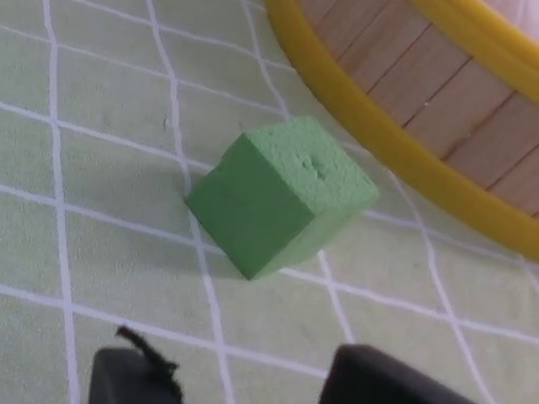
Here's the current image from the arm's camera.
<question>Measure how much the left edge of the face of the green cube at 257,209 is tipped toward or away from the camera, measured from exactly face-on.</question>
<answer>37° away from the camera</answer>
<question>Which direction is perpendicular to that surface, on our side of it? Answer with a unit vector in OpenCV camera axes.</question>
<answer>x=-0.58, y=0.19, z=-0.79</answer>
